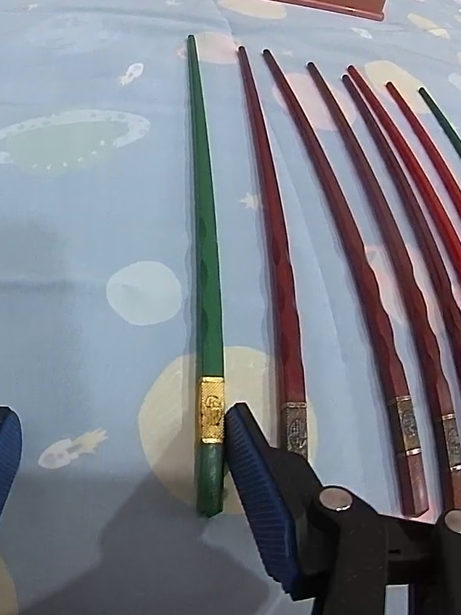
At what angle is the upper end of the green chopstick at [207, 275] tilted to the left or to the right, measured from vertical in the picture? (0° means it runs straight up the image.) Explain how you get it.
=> Ends: upper [189, 36]; lower [207, 516]
Result: To the left by 2 degrees.
